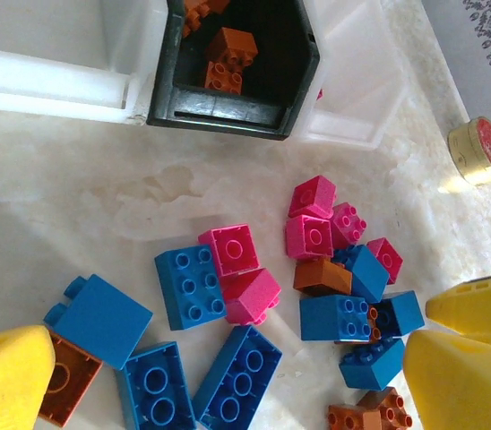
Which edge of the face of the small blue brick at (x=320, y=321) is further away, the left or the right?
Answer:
the left edge
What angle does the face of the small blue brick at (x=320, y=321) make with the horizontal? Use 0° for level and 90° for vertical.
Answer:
89 deg
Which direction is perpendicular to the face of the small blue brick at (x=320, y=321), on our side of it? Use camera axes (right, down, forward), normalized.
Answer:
(-0.84, -0.18, -0.52)
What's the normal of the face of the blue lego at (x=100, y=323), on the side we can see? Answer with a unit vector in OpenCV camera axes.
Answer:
(0.53, -0.29, -0.80)
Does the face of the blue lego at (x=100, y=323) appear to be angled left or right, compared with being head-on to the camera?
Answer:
right
